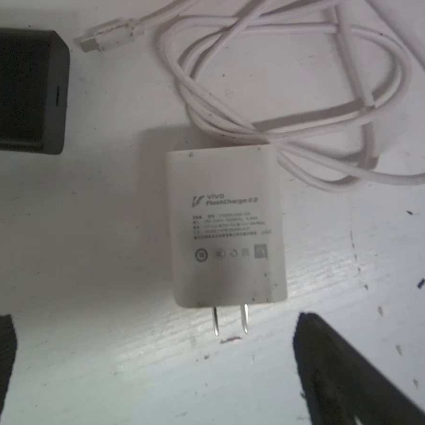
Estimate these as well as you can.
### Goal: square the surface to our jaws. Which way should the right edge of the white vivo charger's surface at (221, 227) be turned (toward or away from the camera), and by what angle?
turn it away from the camera by 1 deg

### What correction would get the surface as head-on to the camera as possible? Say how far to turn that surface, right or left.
turn it left by 10 deg

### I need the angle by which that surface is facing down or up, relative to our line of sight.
down by 10 deg

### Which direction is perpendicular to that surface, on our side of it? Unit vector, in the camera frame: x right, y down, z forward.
[0.14, 0.13, -0.98]

